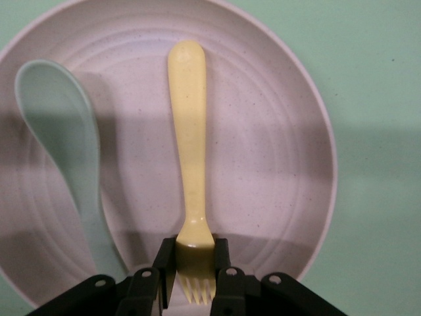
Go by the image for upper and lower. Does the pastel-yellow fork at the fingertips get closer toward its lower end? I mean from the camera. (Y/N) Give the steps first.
Ends: lower <197, 305>; upper <187, 40>
Axis, upper to lower (right, down, forward): x=0.03, y=0.99, z=0.12
Result: N

